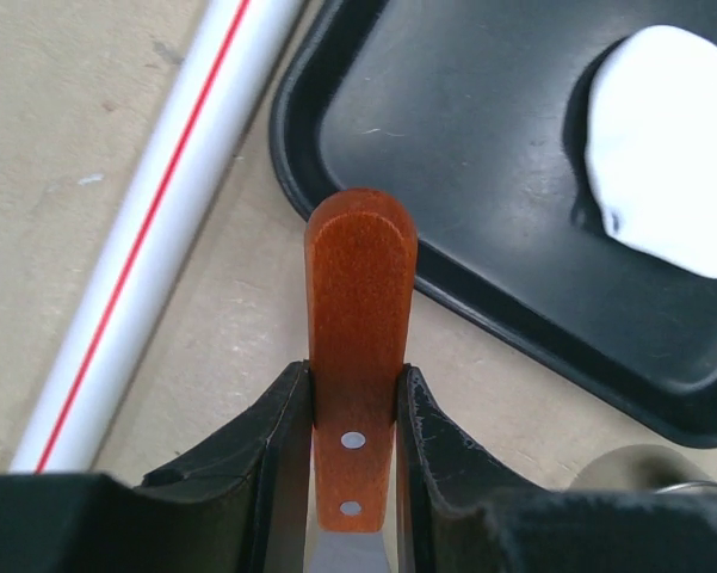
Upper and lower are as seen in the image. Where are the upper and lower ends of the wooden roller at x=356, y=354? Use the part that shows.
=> x=359, y=189 and x=354, y=531
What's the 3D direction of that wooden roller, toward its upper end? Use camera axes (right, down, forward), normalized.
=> [0.01, -0.86, -0.51]
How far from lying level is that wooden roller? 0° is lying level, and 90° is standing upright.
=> 18°
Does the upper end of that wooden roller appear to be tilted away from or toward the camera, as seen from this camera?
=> toward
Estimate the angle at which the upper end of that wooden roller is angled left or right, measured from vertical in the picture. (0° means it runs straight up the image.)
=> right by 1°
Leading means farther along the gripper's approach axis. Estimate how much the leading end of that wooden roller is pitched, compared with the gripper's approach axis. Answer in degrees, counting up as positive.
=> 73
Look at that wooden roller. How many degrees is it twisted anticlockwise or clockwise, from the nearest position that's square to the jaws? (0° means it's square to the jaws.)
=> clockwise by 2°
